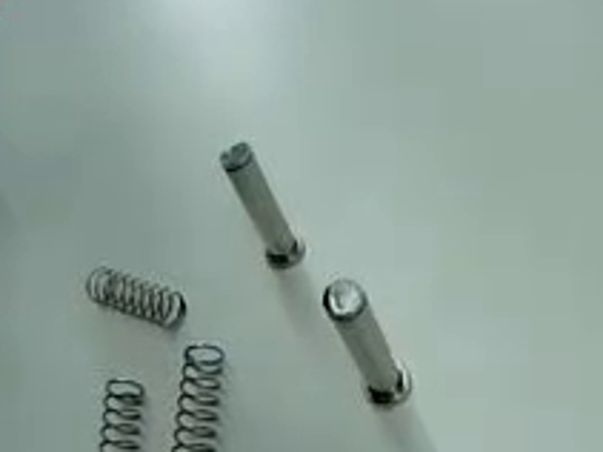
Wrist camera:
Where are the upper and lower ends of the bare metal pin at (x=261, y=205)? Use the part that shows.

(x=231, y=146) and (x=292, y=264)

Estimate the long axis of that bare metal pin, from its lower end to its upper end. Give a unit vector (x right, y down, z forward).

[-0.30, -0.61, -0.74]

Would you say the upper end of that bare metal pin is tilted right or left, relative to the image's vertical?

left

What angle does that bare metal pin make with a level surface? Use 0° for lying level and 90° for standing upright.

89°

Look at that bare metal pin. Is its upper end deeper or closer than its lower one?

closer

